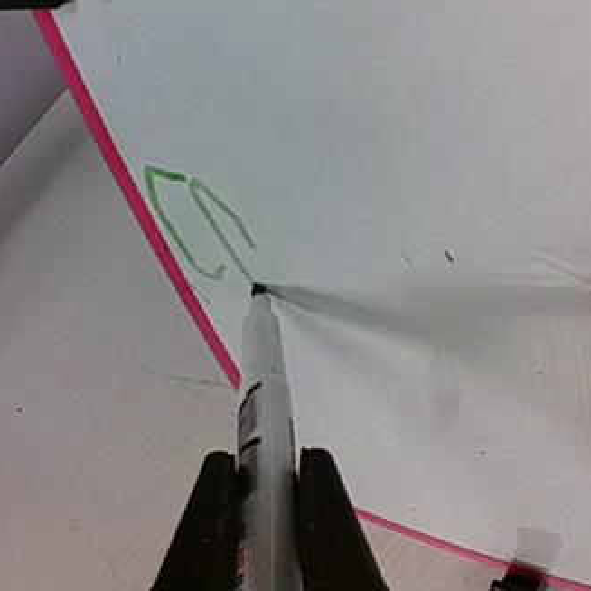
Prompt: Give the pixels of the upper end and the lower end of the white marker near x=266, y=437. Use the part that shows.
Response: x=264, y=284 and x=270, y=590

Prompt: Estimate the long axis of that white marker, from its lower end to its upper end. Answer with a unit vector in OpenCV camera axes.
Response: [-0.05, -0.50, 0.87]

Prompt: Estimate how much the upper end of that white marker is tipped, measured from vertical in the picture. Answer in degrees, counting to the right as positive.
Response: -1

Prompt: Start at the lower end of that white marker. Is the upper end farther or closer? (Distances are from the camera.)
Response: Farther.

